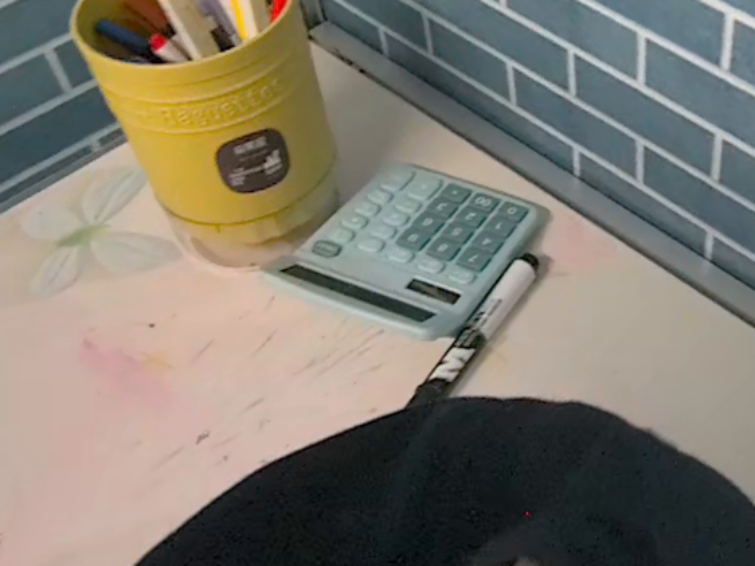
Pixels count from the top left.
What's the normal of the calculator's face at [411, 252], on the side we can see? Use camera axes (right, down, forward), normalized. (-0.15, -0.70, -0.70)
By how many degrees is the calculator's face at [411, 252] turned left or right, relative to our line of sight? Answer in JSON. {"direction": "left", "degrees": 10}
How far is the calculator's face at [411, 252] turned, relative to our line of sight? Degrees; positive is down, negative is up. -46
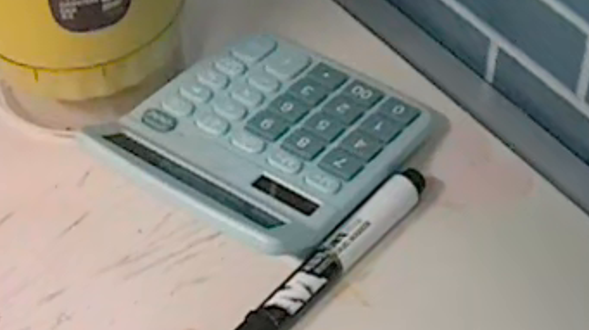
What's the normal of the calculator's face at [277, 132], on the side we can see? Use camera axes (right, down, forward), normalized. (0.03, -0.76, -0.65)
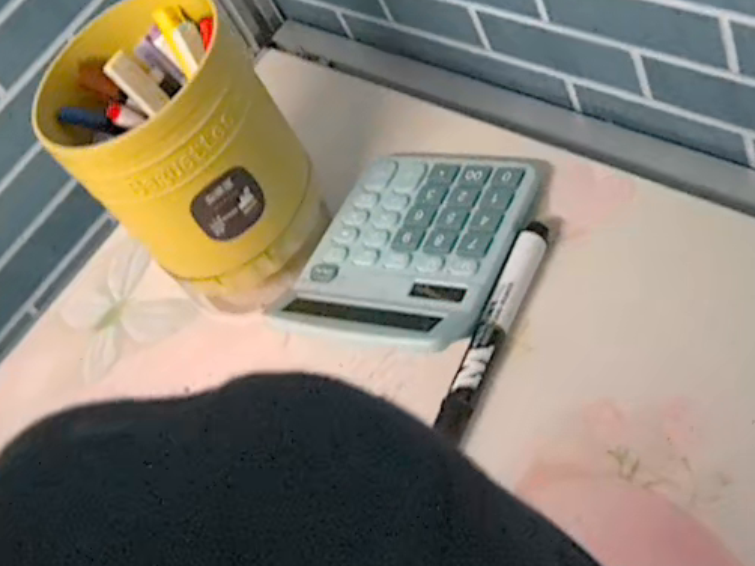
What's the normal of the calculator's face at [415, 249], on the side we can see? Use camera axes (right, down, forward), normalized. (-0.40, -0.60, -0.69)
